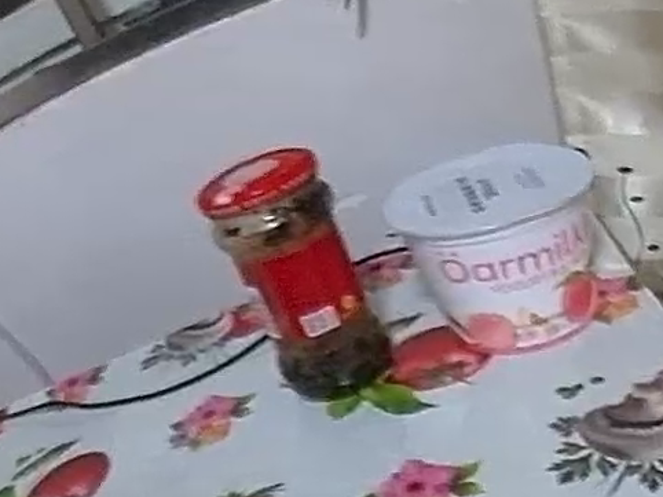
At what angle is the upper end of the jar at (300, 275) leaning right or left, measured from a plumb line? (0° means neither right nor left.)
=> Right by 3 degrees
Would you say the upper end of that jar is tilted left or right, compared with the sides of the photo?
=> Left
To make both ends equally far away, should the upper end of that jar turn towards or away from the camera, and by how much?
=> Turn it away from the camera by 24 degrees
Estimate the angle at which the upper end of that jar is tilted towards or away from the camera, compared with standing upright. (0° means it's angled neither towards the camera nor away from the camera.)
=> Towards the camera by 1 degree
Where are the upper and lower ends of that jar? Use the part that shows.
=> (253, 156) and (346, 395)
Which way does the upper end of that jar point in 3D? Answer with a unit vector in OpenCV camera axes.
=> [-0.30, -0.88, -0.38]
